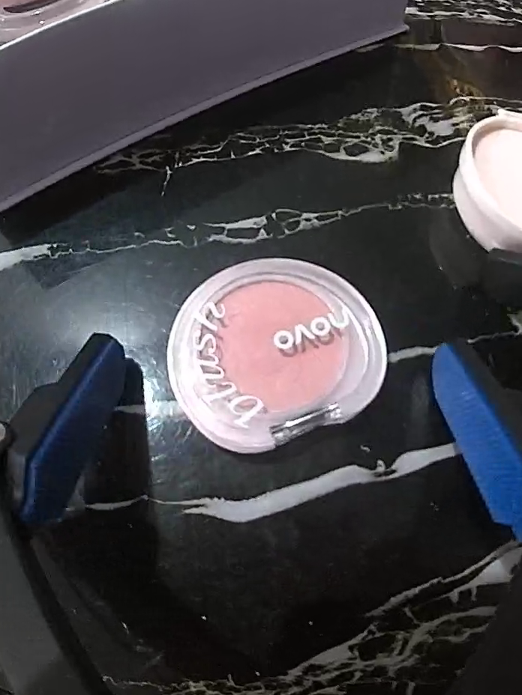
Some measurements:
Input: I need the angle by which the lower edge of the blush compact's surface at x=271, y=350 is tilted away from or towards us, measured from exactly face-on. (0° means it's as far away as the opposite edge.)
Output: 20° towards
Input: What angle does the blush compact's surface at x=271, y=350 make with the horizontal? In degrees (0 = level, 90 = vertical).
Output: 1°
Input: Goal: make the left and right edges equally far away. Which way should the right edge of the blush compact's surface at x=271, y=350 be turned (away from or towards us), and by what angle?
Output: 0°
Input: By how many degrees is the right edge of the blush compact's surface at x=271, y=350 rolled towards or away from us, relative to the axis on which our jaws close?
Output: 0°
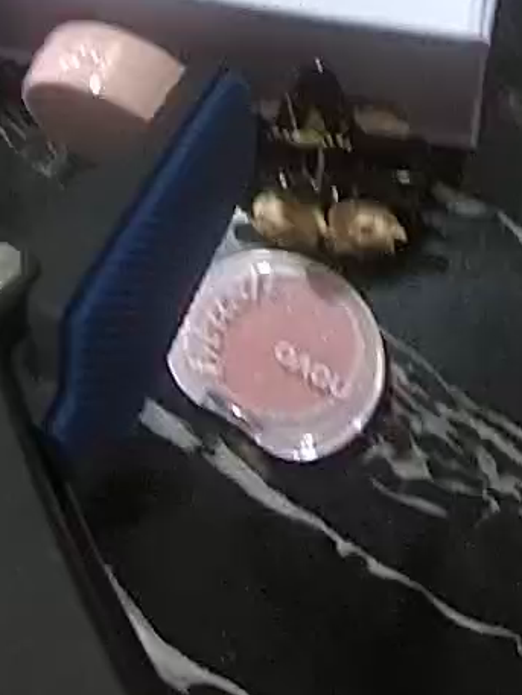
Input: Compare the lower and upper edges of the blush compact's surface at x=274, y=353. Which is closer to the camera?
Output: Lower
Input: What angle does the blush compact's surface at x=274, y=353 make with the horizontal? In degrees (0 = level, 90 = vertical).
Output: 1°
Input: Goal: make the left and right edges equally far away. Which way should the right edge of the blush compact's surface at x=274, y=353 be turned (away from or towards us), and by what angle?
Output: Turn it 7° away from us
